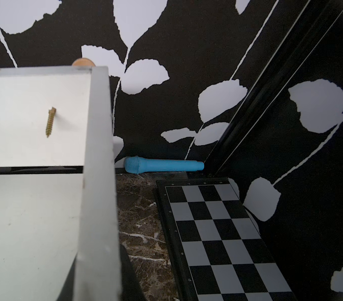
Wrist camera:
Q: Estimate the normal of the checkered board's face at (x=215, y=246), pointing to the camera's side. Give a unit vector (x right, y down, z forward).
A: x=0.26, y=-0.67, z=-0.69
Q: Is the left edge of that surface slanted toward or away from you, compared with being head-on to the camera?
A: Toward me.
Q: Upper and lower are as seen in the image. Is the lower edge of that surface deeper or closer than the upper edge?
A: Closer.
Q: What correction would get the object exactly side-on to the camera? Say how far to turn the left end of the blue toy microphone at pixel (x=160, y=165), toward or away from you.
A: Turn it 29° away from me.
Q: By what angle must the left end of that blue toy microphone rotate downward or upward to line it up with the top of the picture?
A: Turn it 1° downward.
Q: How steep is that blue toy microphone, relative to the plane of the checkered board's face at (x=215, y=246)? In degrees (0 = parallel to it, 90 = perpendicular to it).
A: 8°.
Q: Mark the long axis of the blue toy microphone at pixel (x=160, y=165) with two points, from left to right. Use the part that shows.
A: (x=123, y=165) and (x=203, y=166)
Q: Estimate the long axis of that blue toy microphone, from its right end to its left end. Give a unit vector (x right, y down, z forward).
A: x=-0.86, y=-0.03, z=-0.51
